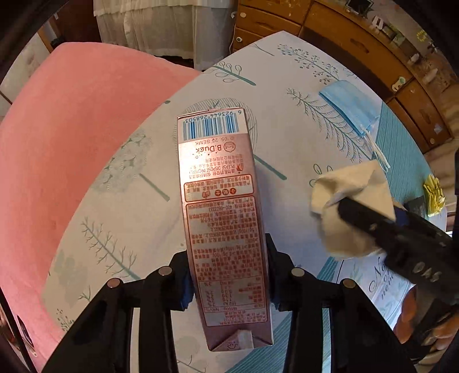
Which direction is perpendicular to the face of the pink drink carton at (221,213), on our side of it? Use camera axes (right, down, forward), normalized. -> (-0.09, -0.06, -0.99)
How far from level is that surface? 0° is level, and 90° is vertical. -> 14 deg
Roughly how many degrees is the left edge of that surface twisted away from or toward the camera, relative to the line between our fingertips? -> away from the camera by 6 deg
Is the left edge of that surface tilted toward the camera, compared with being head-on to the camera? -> no
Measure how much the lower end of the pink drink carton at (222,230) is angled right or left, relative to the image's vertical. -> right by 8 deg
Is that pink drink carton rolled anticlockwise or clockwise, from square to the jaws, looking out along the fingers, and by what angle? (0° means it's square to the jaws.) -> anticlockwise by 8 deg
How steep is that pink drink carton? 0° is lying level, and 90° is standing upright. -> 9 deg
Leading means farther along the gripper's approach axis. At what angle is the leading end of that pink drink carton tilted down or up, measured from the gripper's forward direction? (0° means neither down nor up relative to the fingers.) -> up by 72 deg
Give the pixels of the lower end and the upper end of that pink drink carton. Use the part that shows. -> (240,349) and (207,109)
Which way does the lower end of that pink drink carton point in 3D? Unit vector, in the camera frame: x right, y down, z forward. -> (0.13, 0.99, -0.08)
